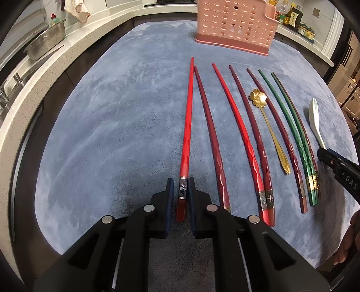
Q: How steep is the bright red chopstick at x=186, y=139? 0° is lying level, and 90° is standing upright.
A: 0 degrees
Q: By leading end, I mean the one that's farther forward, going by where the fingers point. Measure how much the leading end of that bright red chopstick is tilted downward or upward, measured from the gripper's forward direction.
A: 50 degrees upward
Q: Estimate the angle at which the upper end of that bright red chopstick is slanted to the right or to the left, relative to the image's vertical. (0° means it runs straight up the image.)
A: 4 degrees to the right
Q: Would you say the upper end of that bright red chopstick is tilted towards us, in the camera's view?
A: Nope
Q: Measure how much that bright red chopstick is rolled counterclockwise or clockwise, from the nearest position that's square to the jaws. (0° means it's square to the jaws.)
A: 7 degrees clockwise
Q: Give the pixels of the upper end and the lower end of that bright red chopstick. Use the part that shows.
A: x=192, y=57 and x=180, y=221
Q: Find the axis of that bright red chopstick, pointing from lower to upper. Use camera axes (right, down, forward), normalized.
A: (0.09, -0.90, 0.42)
